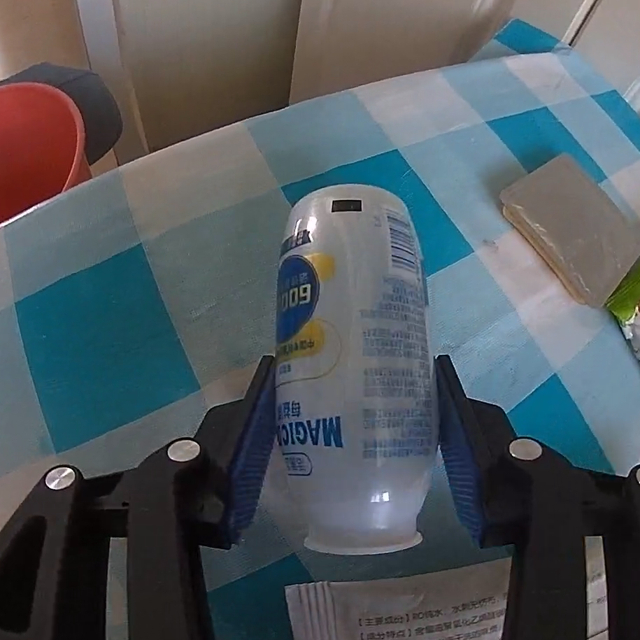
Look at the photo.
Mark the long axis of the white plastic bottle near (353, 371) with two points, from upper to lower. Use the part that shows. (347, 184) and (360, 555)
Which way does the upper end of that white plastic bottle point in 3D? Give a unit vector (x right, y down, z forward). x=0.00, y=-0.97, z=0.26
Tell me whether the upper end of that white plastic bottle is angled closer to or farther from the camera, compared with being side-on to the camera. farther
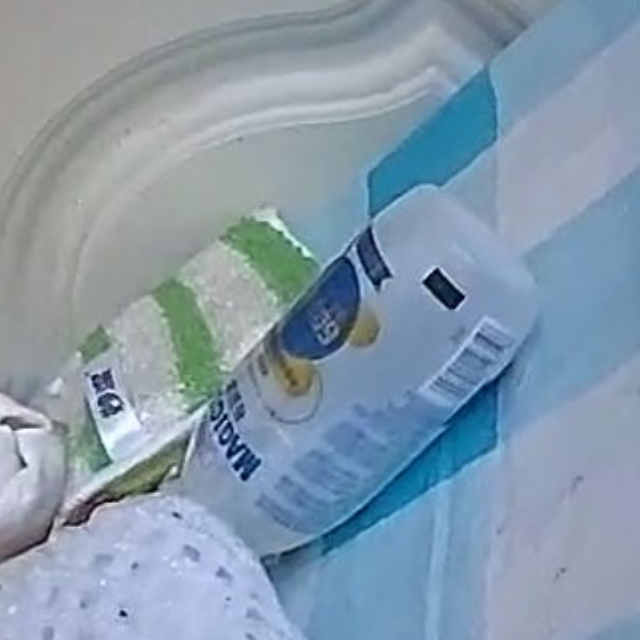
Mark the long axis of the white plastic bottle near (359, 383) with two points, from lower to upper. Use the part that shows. (219, 530) and (496, 233)
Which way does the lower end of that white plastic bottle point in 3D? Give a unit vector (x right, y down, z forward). x=-0.63, y=0.70, z=0.33
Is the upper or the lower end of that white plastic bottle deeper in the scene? the lower end
